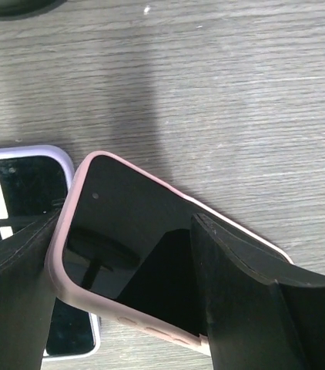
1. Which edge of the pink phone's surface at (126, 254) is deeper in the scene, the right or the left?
the right edge
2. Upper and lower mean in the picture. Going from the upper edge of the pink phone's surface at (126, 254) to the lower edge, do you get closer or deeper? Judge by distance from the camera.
closer
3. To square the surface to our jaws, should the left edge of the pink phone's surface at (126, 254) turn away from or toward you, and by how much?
turn it 34 degrees away from me
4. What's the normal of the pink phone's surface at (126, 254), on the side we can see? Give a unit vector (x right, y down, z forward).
x=0.63, y=-0.54, z=-0.56
